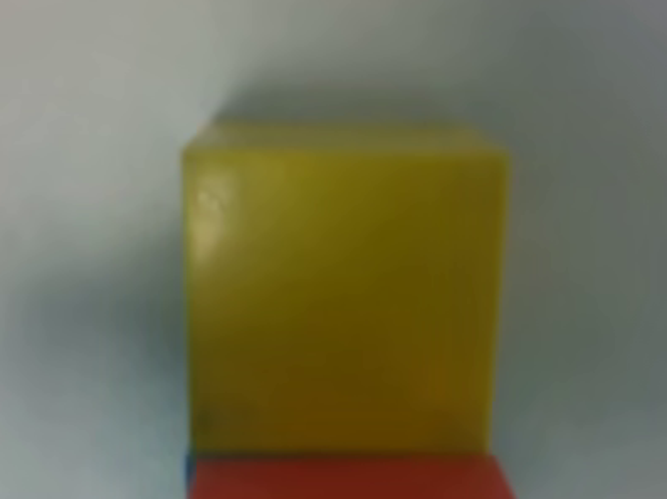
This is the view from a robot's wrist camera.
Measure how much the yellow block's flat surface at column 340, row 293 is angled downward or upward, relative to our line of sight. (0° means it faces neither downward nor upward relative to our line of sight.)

down by 16°

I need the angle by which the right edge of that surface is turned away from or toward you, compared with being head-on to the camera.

away by 3°

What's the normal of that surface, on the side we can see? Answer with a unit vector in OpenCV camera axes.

(0.04, 0.23, -0.97)

